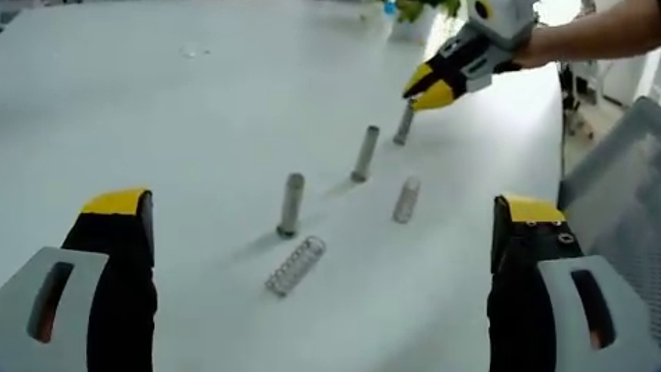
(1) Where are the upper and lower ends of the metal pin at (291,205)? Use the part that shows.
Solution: (296,172) and (286,238)
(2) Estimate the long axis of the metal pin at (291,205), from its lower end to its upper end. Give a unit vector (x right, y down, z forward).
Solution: [0.18, -0.72, -0.67]
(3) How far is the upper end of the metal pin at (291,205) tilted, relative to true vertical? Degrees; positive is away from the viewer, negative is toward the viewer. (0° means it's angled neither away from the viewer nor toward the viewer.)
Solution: 0
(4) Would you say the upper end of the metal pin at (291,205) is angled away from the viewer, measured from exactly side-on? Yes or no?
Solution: No
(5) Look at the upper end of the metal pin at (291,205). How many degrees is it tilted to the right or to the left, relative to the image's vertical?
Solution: 9 degrees right
